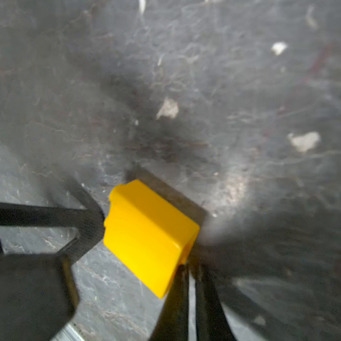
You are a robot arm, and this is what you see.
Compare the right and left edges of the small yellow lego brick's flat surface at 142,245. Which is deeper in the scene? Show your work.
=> Normal (right, down, forward): x=-0.56, y=0.18, z=-0.81
Result: left
